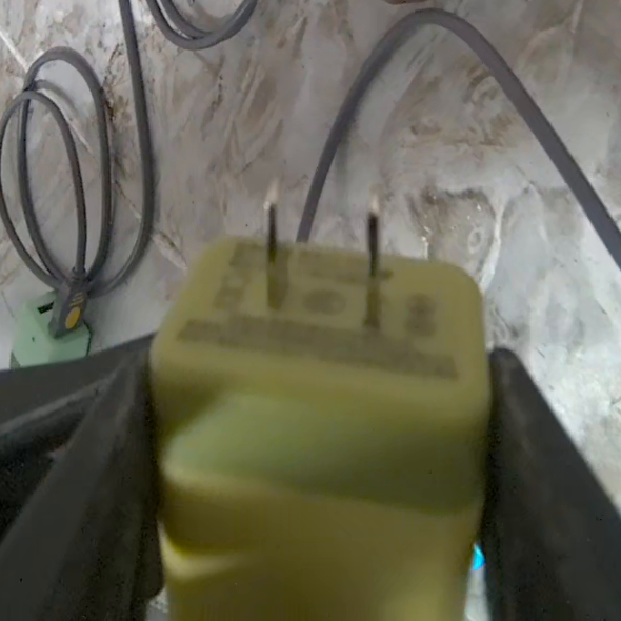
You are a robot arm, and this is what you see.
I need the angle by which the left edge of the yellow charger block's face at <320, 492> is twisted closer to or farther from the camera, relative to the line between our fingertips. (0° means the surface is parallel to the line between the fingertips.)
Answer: 5° farther from the camera
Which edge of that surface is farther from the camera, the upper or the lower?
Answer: the lower edge
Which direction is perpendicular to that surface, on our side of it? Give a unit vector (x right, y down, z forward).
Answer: [-0.11, 0.63, -0.77]
